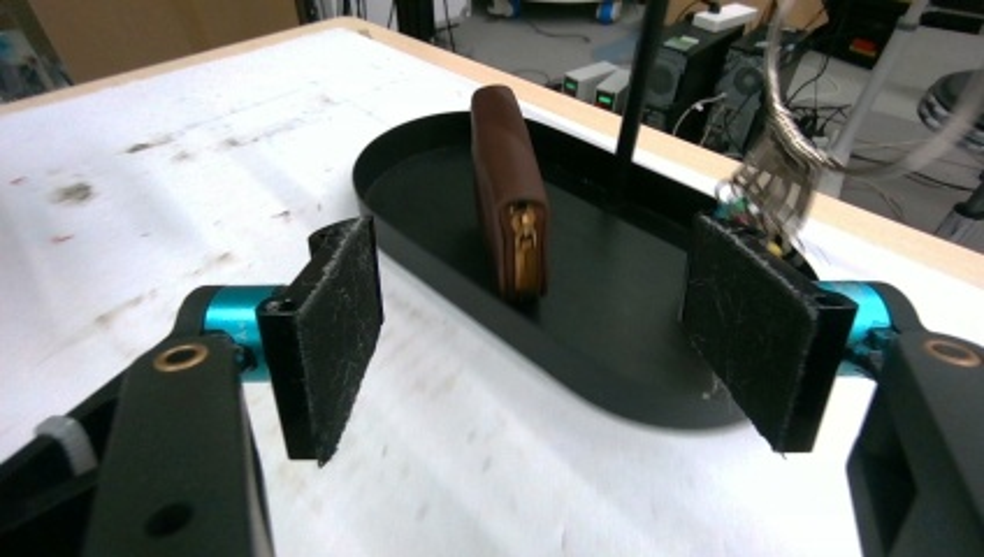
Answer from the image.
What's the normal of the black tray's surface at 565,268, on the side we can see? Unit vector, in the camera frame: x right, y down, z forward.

x=0.01, y=-0.72, z=-0.70

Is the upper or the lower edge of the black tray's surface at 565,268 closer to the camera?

The lower edge.

